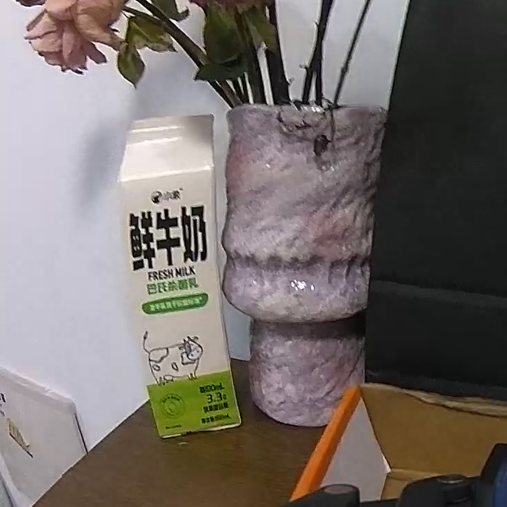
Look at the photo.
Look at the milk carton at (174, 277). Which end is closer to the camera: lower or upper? The upper end.
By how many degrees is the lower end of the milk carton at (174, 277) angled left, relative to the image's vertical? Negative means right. -6
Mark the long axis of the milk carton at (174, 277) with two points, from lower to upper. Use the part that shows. (203, 435) and (169, 116)
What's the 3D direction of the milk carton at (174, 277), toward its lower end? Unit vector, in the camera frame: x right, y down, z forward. [0.08, 0.97, 0.21]
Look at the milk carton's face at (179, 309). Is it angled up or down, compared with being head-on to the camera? Down.
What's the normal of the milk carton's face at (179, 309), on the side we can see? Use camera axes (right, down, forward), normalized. [0.09, 0.23, -0.97]
